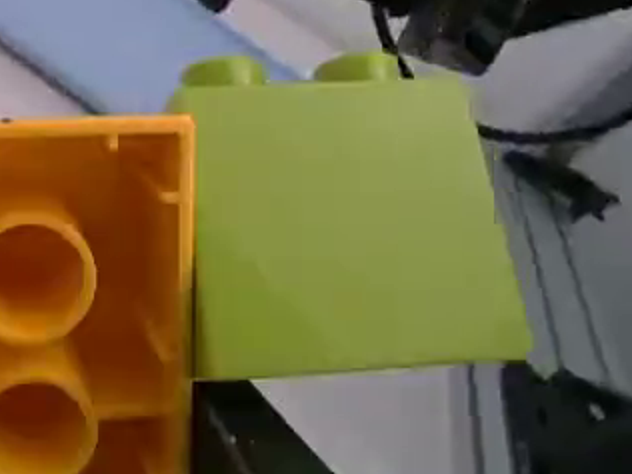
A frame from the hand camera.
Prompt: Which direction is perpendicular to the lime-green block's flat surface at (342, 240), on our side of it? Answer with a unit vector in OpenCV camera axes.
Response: [0.33, -0.26, -0.91]

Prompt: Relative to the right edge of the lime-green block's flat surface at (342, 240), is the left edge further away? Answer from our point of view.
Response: No.

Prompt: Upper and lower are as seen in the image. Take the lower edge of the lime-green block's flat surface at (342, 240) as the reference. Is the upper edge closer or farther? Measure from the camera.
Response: Farther.

